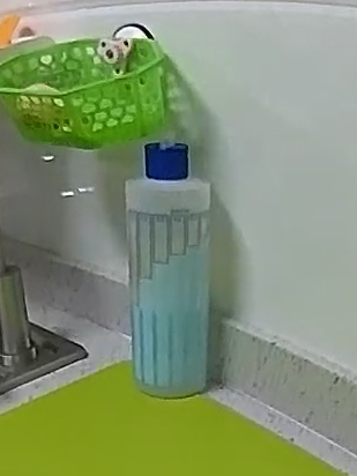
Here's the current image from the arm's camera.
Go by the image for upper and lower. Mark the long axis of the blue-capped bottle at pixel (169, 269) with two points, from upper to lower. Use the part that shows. (171, 143) and (166, 396)
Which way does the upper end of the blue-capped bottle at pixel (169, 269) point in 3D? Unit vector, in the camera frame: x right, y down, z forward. (0.03, -0.97, -0.22)
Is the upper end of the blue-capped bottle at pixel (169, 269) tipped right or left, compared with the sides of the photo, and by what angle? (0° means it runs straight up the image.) 1 degree right
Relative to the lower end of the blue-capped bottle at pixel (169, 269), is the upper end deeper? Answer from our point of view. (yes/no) no
